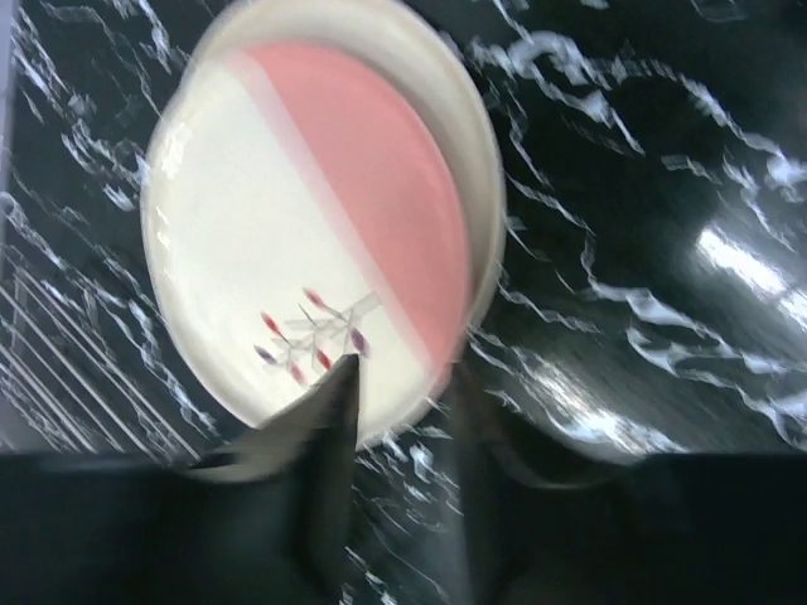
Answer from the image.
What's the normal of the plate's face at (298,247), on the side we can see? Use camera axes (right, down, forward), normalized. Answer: [-0.46, 0.24, -0.85]
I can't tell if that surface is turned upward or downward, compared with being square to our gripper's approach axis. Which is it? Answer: Up
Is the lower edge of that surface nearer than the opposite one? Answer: Nope
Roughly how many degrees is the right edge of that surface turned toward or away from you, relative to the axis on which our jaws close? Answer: Toward by 27°
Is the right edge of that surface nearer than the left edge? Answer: Yep
